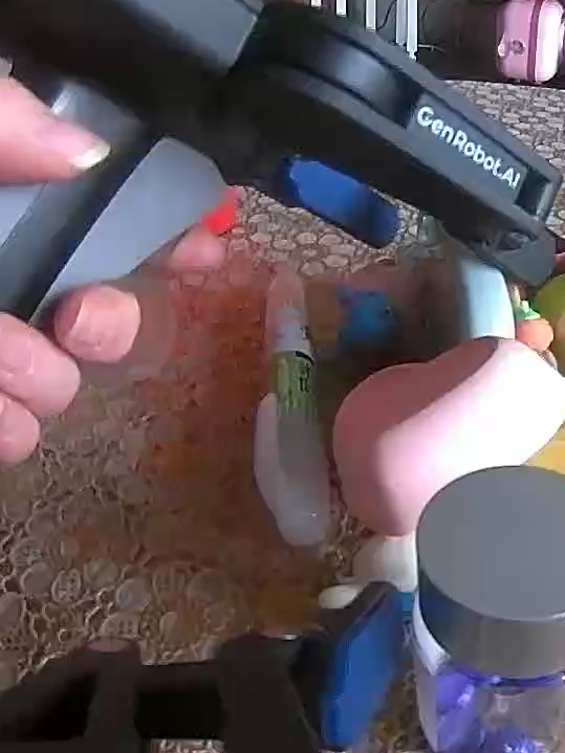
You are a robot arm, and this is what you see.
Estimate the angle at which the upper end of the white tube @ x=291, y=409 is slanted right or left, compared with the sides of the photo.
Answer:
Left by 3 deg.
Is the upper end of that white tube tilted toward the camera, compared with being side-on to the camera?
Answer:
No.
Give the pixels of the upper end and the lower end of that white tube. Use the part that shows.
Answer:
x=286, y=271 and x=301, y=547
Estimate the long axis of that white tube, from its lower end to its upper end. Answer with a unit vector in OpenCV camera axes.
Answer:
[-0.02, -0.61, 0.79]
